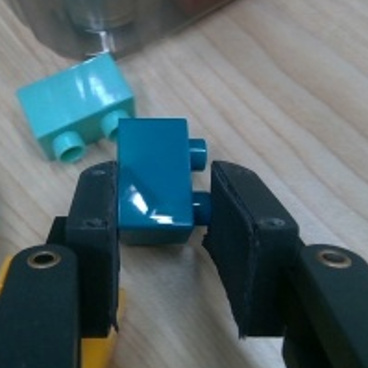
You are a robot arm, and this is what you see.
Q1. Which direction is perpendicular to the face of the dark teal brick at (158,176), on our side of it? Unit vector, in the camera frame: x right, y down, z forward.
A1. x=0.08, y=-0.38, z=-0.92

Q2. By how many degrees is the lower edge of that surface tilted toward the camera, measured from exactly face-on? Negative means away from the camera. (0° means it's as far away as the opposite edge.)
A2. 24

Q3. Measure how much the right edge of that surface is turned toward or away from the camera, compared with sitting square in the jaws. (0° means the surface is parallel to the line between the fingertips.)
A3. Toward by 3 degrees

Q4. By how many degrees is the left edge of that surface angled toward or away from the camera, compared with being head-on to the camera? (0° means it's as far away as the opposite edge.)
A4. Toward by 1 degree

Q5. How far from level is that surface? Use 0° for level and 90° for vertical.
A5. 2 degrees

